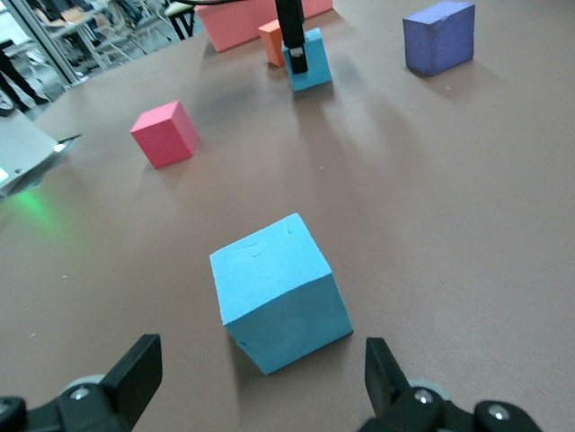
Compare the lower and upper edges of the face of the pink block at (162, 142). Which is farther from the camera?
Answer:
The lower edge
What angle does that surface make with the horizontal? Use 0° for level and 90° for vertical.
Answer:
90°
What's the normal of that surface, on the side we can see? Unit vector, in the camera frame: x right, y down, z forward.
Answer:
x=0.05, y=0.65, z=-0.76
